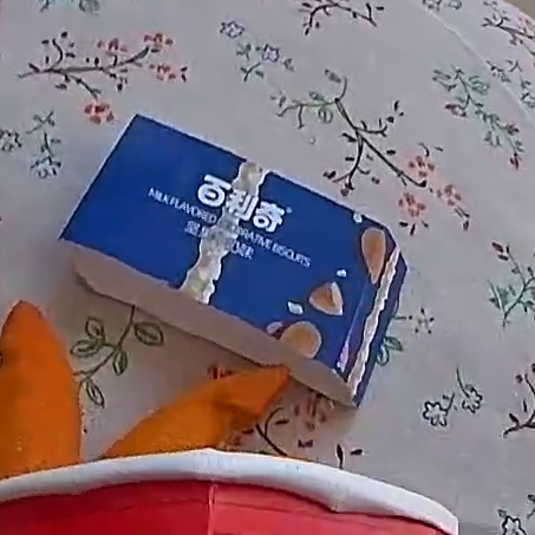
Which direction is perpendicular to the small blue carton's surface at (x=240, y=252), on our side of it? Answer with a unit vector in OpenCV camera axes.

[0.21, -0.45, -0.87]

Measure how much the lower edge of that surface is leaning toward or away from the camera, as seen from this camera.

Toward by 28 deg

